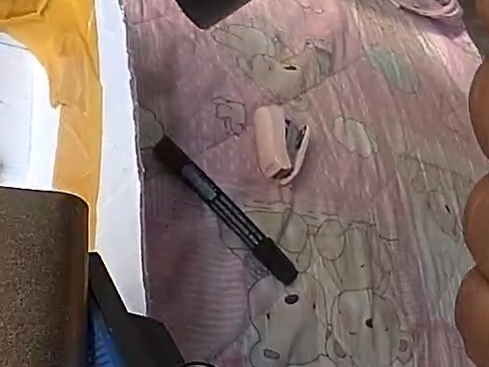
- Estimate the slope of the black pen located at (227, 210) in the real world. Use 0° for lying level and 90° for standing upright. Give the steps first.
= Ends: upper (156, 140); lower (294, 281)
Axis, lower to upper (right, down, forward): x=-0.71, y=-0.69, z=-0.15
Up: x=0.60, y=-0.48, z=-0.64
Result: 0 deg
